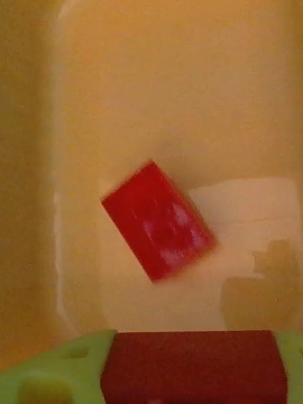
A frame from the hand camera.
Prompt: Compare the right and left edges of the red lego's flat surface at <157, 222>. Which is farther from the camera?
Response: left

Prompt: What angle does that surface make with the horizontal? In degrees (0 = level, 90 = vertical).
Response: 2°

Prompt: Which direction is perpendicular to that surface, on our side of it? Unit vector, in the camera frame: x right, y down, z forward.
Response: x=-0.35, y=-0.11, z=-0.93

